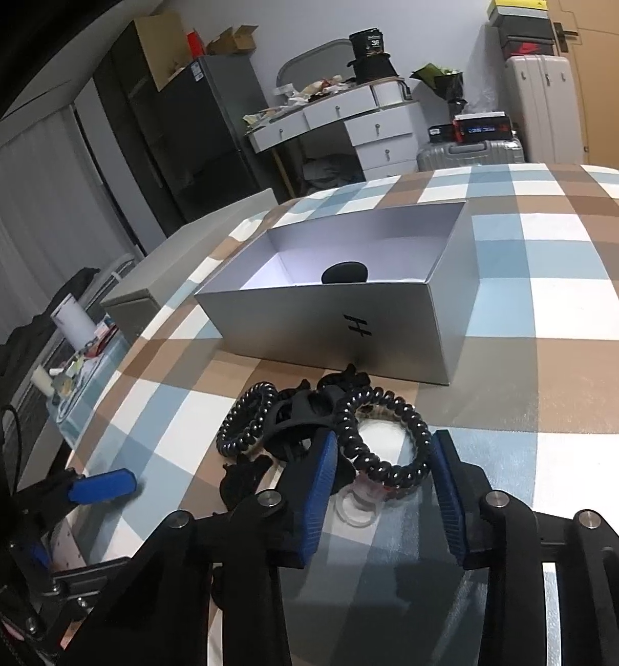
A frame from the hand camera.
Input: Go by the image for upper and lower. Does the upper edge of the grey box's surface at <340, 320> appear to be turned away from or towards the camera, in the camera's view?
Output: Towards the camera.
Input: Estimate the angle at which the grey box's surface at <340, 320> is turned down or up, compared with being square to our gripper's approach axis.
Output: Down by 36°.
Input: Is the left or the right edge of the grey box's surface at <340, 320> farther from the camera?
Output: The left edge.
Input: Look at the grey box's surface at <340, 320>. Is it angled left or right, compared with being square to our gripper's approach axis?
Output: Left.
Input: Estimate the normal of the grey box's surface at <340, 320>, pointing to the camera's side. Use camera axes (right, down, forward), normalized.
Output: x=-0.50, y=0.68, z=-0.53
